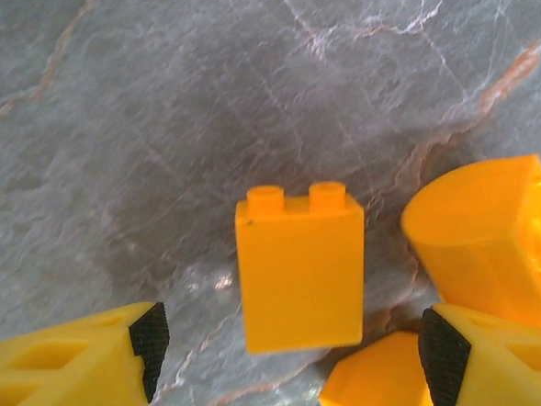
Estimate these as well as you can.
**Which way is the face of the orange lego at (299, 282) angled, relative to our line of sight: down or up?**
Down.

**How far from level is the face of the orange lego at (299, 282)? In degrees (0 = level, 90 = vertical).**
1°.

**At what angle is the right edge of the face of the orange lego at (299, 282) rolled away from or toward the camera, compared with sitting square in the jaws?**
7° away.

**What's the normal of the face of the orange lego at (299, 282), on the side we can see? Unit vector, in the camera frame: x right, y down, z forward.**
[0.04, 0.30, -0.95]

